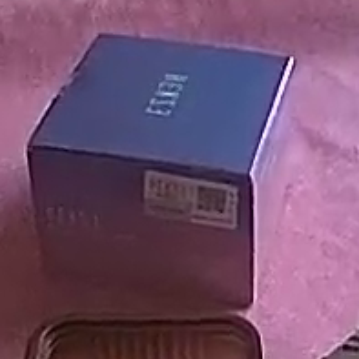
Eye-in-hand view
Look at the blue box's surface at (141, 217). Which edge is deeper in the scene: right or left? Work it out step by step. Normal (right, down, forward): [-0.26, 0.52, -0.82]
Result: Left
